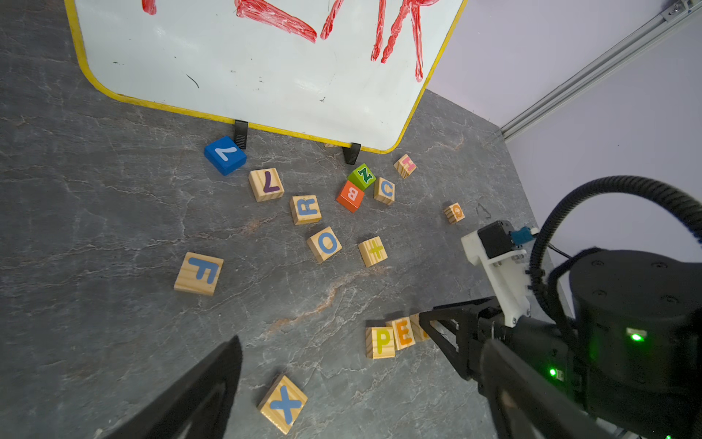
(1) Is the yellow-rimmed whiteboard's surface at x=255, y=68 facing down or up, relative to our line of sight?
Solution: down
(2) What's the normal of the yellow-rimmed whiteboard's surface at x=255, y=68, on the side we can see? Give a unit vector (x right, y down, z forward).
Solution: x=0.36, y=0.67, z=-0.65
